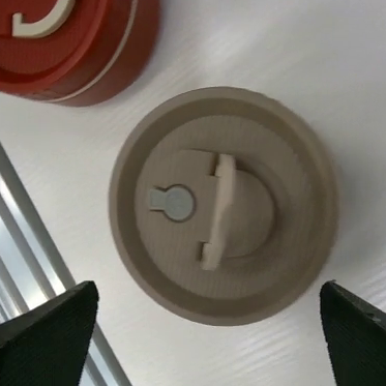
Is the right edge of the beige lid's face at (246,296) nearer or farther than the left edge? nearer
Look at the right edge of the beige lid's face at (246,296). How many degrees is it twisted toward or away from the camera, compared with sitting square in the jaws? 16° toward
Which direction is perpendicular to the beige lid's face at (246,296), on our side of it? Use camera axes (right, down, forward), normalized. (-0.31, 0.00, -0.95)
